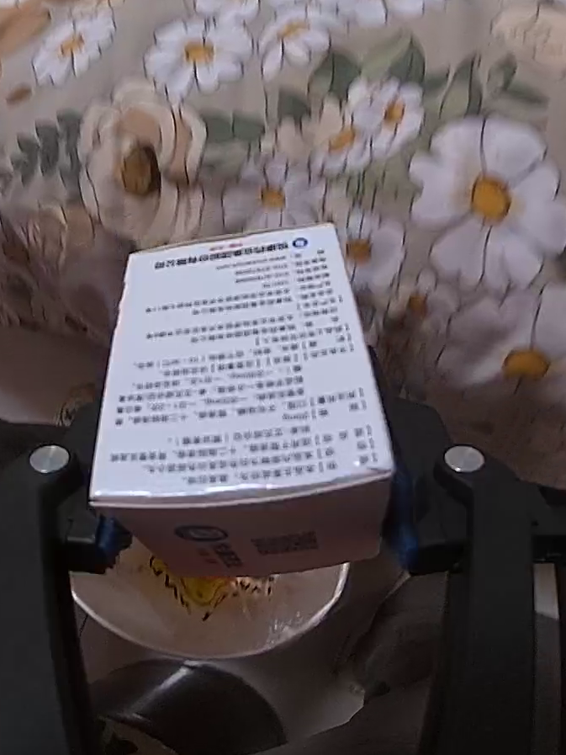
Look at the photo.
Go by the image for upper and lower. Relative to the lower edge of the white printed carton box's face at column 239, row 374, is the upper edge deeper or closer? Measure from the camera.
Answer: Deeper
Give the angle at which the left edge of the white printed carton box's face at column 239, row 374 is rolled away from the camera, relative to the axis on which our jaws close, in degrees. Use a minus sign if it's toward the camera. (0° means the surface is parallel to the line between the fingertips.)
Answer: 8
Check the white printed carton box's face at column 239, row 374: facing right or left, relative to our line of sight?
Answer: Left
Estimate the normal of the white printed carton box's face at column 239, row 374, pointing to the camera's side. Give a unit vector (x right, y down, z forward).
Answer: [-0.11, -0.54, -0.84]
